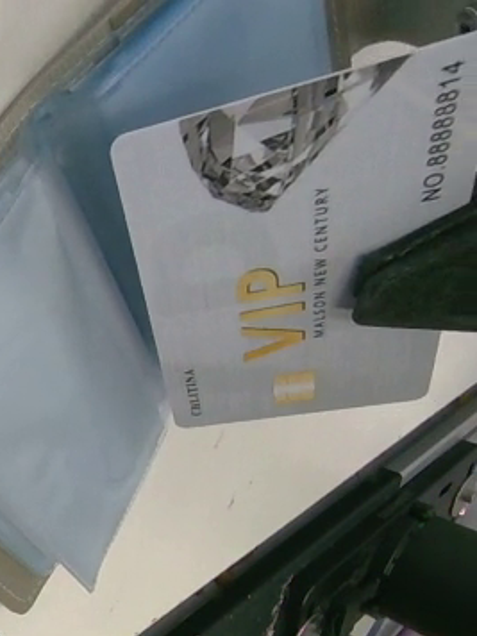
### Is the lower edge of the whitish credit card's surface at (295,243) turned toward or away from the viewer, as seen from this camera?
away

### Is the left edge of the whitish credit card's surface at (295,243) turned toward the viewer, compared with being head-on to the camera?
yes

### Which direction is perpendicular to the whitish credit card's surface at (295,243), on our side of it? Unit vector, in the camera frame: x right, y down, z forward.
[0.12, 0.66, -0.74]

